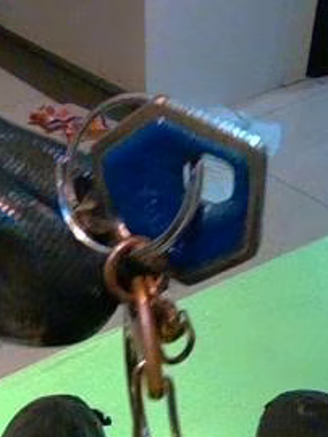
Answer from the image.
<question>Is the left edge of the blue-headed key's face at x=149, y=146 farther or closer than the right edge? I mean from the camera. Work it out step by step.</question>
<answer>Normal (right, down, forward): [-0.21, 0.22, -0.95]
Result: Farther.</answer>
